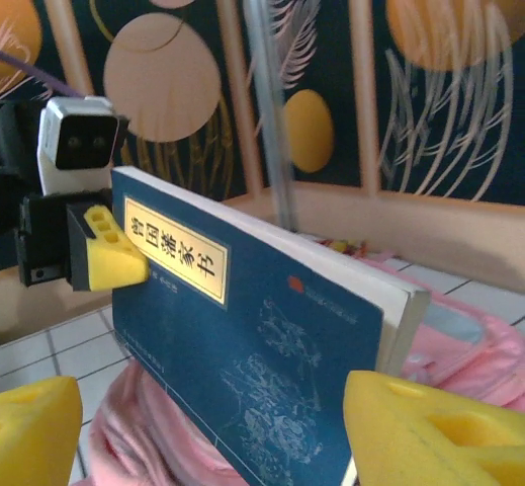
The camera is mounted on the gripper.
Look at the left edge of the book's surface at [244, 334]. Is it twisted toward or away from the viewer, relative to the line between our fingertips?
Away

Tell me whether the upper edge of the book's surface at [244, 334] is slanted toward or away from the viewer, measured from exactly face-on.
Toward

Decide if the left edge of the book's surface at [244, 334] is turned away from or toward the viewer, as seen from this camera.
Away

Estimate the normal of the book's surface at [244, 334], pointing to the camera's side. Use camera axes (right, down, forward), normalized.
(-0.66, 0.19, -0.73)

